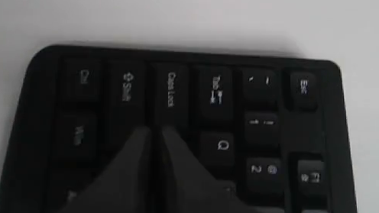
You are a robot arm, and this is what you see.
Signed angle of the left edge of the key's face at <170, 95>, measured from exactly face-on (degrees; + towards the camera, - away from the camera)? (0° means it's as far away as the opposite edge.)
6
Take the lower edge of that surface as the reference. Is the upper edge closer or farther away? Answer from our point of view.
Farther away
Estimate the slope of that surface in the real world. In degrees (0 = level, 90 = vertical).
2°
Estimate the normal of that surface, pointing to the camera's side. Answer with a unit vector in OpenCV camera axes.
(0.16, -0.21, -0.97)
